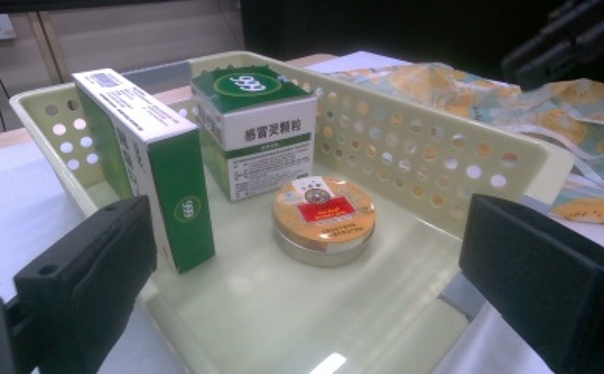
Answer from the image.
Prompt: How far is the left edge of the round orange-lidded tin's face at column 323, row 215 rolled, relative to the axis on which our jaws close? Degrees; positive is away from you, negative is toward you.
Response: 0

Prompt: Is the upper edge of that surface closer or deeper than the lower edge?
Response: Deeper

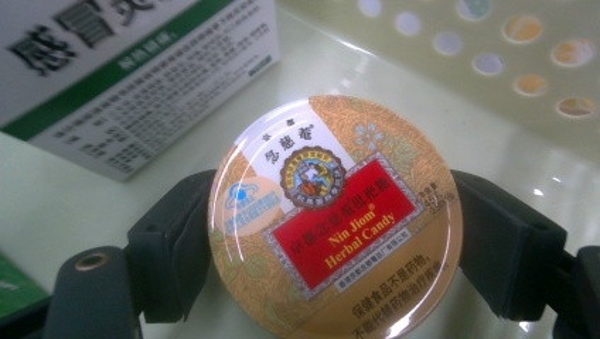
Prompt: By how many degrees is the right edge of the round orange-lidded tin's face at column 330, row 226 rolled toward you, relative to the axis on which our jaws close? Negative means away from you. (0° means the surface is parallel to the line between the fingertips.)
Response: -3

